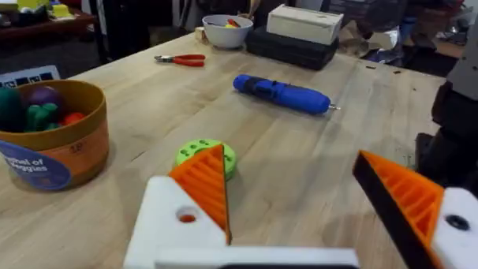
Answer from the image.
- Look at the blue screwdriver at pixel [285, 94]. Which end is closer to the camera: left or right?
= Right.
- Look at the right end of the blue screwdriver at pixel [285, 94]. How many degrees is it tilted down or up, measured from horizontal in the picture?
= Down by 16°.
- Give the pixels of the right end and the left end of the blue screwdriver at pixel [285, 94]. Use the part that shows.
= [339, 110] and [234, 79]
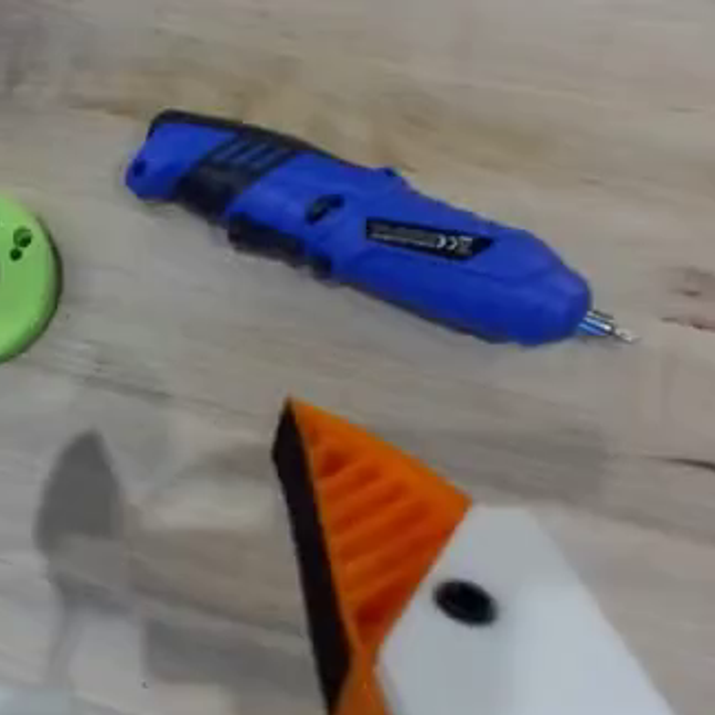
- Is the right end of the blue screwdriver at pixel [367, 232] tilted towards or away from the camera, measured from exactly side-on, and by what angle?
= 0°.
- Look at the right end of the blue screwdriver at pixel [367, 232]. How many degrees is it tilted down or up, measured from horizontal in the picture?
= Down by 22°.
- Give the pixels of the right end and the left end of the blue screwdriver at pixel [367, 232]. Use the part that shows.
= [633, 342] and [139, 139]
